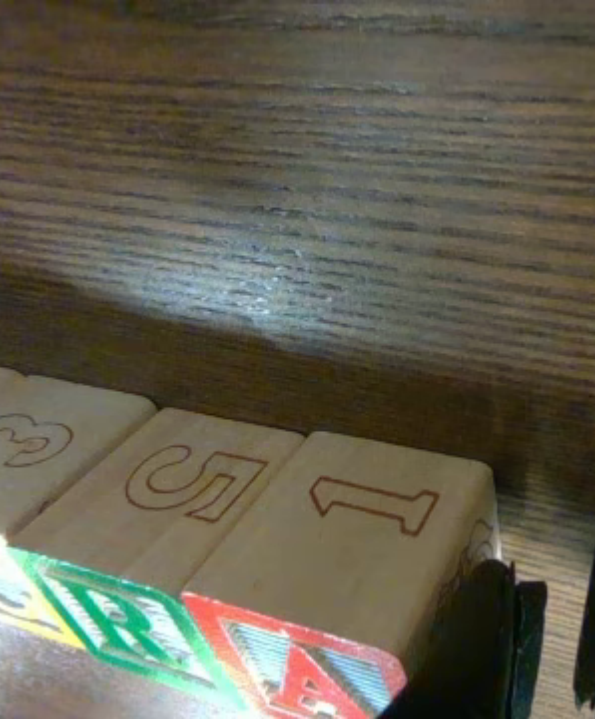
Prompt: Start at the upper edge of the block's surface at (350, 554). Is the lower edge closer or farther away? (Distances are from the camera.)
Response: closer

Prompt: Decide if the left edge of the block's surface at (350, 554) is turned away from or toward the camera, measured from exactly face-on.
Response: away

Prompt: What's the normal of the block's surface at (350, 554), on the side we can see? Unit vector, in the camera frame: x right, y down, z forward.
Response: x=-0.24, y=-0.78, z=-0.58

